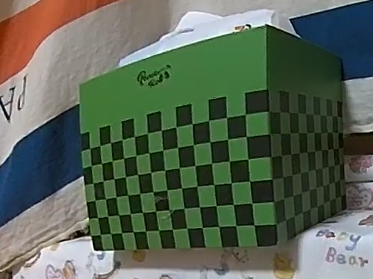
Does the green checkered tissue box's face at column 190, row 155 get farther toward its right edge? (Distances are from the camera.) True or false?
False
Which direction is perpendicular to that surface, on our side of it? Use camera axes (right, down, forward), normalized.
(-0.61, 0.04, -0.79)
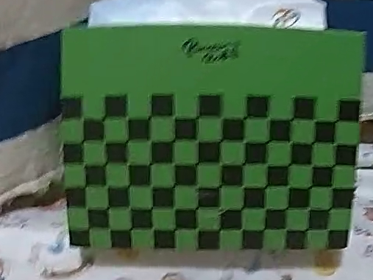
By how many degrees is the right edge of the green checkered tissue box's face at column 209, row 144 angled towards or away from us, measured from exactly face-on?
0 degrees
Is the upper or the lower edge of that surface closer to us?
Upper
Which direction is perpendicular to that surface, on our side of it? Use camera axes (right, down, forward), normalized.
(-0.04, 0.16, -0.99)
